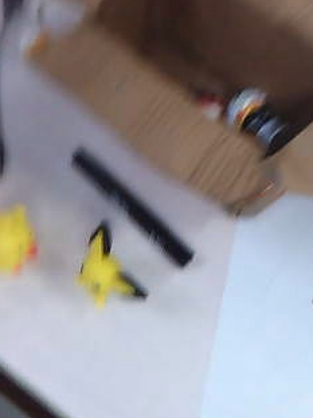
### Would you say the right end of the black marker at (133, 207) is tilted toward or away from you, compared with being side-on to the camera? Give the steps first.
Ends: right (189, 261); left (75, 151)
Axis, left to right (right, down, forward): [0.70, 0.68, -0.23]
Result: toward

